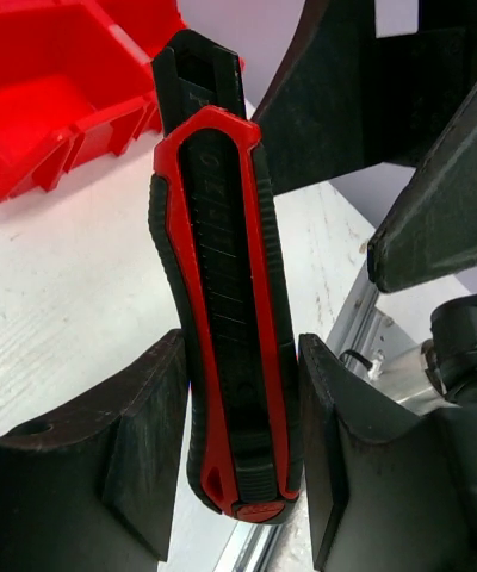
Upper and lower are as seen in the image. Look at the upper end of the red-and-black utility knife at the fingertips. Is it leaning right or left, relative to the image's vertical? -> Left
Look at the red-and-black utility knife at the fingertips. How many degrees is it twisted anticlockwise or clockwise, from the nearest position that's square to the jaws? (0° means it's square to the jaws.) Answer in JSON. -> {"direction": "anticlockwise", "degrees": 8}
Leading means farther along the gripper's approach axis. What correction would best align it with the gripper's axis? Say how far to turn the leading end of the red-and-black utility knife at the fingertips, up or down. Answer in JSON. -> {"turn": "down", "degrees": 57}
